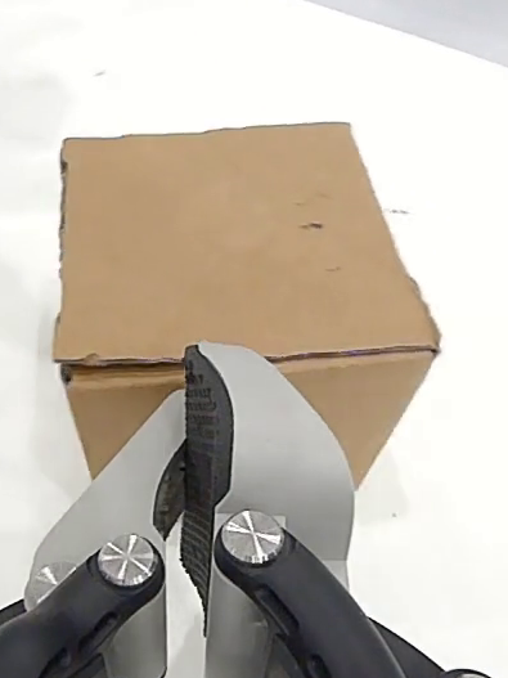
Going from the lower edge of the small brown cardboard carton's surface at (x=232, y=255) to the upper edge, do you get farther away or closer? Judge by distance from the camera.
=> Farther away.
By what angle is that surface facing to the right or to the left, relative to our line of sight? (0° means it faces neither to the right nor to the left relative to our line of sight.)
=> 1° to the right.
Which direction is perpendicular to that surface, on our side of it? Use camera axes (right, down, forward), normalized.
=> x=0.04, y=-0.62, z=-0.78
